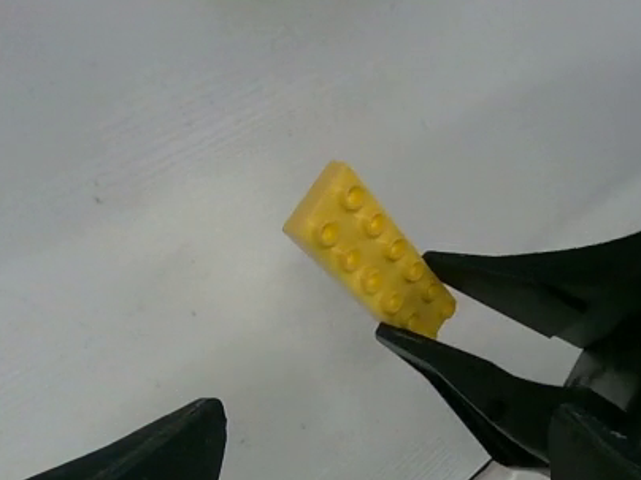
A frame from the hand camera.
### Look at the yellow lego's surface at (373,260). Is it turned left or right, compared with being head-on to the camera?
right

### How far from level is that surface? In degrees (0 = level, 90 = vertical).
18 deg

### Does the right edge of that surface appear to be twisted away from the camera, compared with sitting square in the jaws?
yes

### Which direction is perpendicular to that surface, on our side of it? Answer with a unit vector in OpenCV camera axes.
x=0.59, y=0.19, z=-0.78

